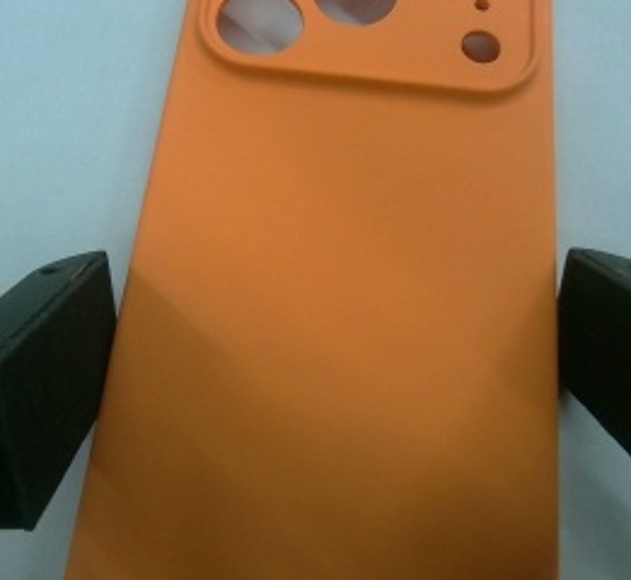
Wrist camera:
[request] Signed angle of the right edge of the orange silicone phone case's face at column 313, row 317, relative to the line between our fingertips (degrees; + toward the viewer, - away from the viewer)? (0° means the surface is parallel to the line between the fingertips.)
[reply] -1
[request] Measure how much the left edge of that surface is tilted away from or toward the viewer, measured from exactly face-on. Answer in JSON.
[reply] {"direction": "toward", "degrees": 3}
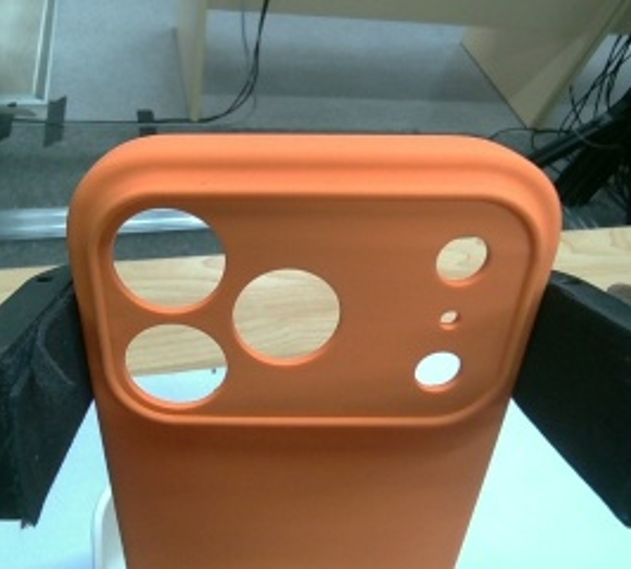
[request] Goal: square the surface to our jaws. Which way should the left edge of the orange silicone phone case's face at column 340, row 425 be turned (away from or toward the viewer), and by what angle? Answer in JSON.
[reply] {"turn": "none", "degrees": 0}
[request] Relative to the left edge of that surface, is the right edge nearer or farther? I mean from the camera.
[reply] farther
